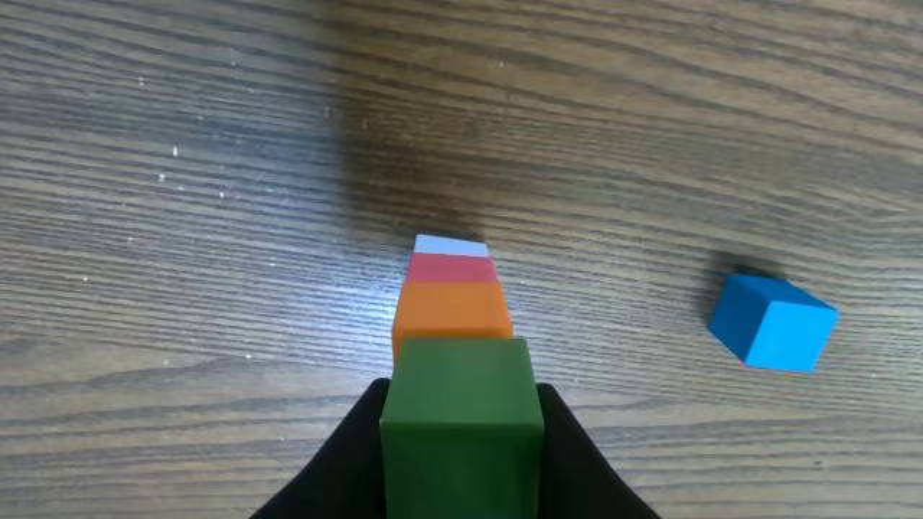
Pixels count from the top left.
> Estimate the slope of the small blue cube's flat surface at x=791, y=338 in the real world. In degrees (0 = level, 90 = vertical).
2 degrees
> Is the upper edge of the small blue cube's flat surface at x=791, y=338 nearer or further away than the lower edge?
nearer
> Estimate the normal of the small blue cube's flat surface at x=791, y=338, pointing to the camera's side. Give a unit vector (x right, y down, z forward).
(0.01, 0.31, -0.95)
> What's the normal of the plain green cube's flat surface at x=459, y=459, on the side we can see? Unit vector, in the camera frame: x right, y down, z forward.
(0.03, 0.27, -0.96)
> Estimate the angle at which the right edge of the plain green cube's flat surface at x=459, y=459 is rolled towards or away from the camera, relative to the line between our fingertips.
2 degrees away
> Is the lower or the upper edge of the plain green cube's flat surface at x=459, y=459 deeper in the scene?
lower
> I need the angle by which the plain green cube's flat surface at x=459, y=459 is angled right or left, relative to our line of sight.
2 degrees right
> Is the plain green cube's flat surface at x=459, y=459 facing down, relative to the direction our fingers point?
no
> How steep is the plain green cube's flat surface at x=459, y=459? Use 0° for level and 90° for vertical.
3 degrees
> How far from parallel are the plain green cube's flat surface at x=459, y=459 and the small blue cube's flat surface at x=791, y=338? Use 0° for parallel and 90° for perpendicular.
3 degrees
